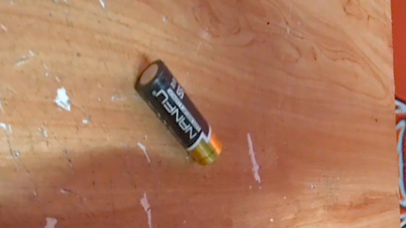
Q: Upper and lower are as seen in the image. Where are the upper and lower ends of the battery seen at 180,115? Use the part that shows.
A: 145,68 and 213,161
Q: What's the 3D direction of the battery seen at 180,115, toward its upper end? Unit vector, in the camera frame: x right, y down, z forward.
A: x=-0.53, y=-0.68, z=-0.51
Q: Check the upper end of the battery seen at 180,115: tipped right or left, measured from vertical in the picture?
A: left
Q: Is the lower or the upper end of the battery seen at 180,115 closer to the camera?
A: the upper end
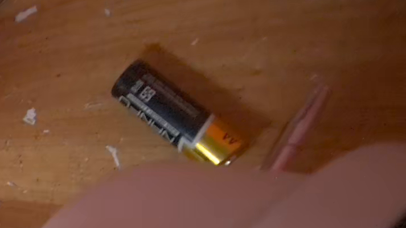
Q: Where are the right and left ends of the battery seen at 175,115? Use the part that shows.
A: 232,160 and 122,72
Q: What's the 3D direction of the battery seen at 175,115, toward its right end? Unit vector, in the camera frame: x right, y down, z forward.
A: x=0.73, y=0.67, z=-0.17
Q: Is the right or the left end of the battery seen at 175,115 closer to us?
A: the right end
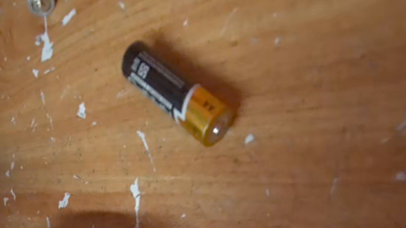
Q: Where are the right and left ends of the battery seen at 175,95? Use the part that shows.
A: 224,134 and 124,54
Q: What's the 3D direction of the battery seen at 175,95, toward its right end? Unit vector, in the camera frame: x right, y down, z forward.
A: x=0.71, y=0.50, z=-0.50
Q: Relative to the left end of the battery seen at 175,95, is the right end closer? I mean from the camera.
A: yes
